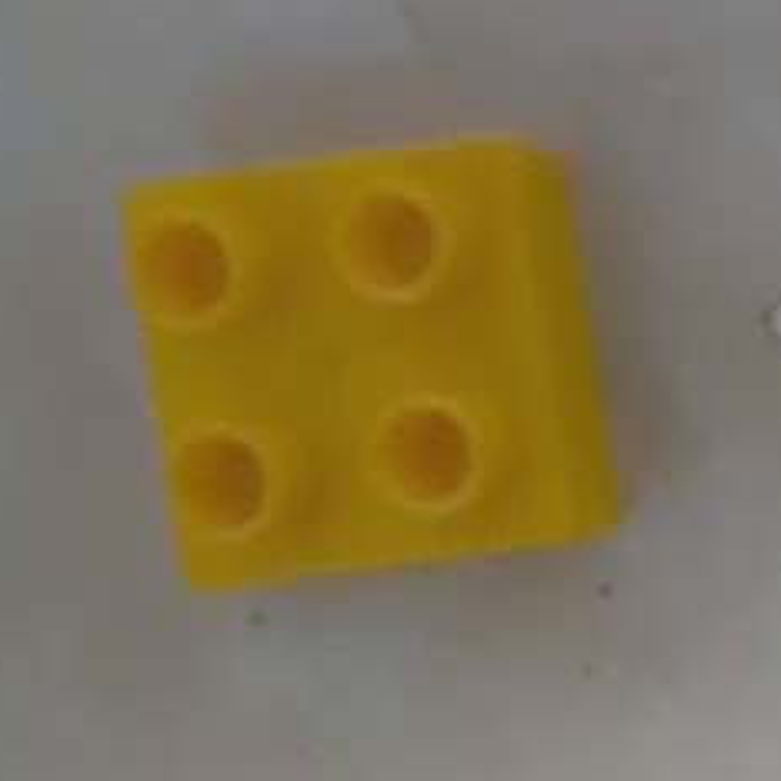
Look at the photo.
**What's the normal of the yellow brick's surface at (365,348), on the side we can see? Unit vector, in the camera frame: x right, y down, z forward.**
(-0.43, 0.04, -0.90)

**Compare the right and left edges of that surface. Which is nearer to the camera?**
the right edge

